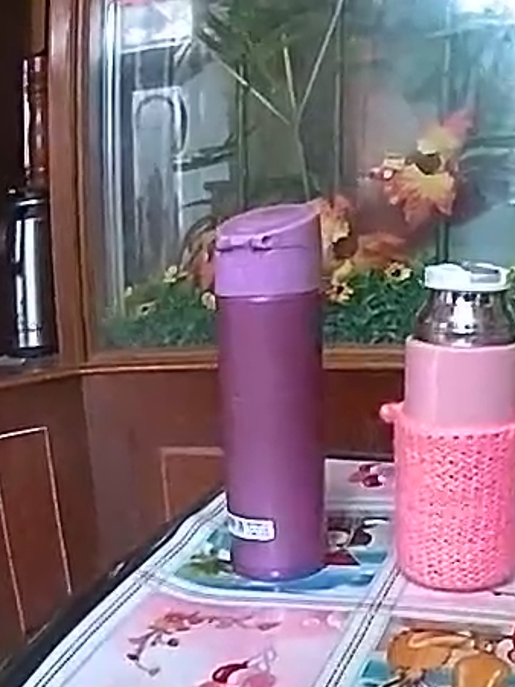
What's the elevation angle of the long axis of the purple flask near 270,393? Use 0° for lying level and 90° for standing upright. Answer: 89 degrees
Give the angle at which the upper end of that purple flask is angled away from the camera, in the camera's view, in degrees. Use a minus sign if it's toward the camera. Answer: -13
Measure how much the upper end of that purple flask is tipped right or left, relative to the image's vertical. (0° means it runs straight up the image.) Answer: 2 degrees left
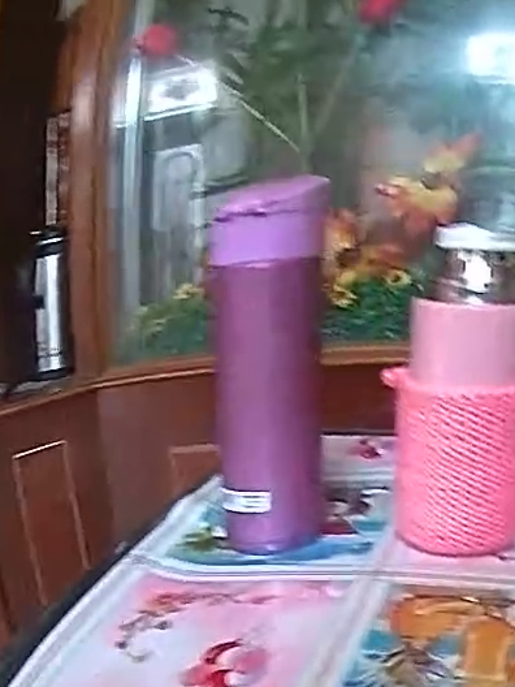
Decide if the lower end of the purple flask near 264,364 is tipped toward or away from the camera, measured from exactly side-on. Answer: Away
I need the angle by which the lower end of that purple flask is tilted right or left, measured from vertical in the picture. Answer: 2 degrees right
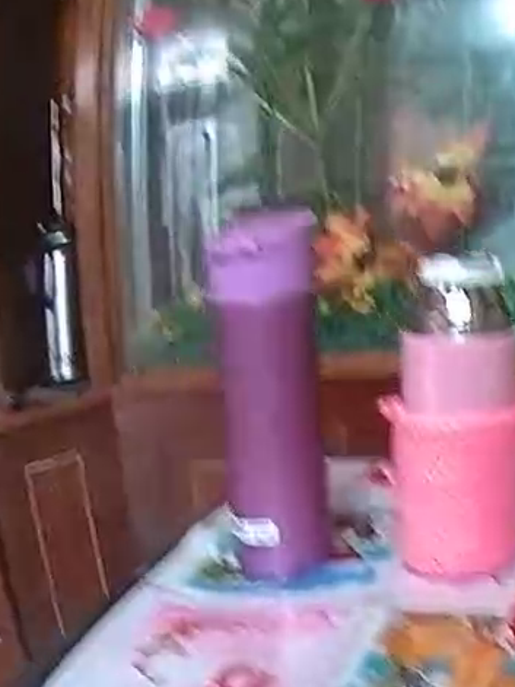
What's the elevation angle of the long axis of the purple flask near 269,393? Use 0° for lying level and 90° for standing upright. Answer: 89 degrees
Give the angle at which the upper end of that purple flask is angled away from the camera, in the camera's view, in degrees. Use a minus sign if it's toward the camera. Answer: -11
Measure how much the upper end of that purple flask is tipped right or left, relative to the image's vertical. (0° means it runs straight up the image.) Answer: 5 degrees left
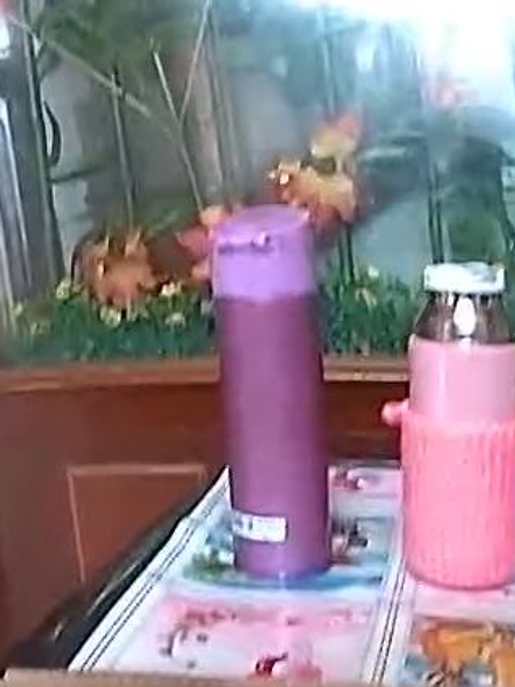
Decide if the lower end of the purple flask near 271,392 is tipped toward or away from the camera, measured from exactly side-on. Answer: Away
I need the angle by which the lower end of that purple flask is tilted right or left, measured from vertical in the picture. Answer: 5 degrees right
